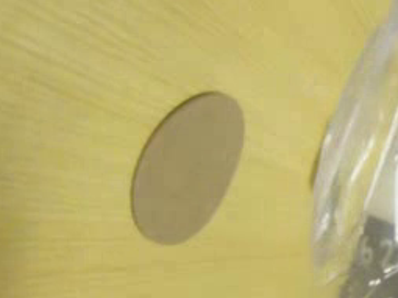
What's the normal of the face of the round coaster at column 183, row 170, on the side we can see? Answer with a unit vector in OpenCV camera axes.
[0.71, 0.26, -0.66]
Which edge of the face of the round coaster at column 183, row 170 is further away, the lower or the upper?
the lower edge
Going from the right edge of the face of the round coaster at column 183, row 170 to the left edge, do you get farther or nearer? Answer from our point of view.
nearer
